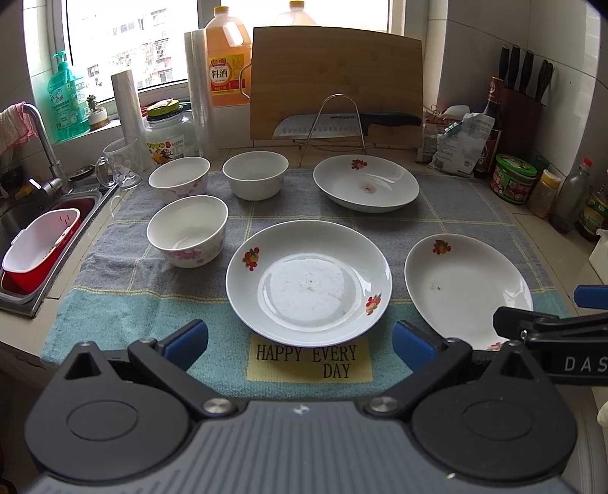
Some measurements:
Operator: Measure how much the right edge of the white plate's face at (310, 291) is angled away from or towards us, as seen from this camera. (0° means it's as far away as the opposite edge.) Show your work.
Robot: Normal (right, down, forward): [0.02, -0.73, -0.68]
Result: away by 2°
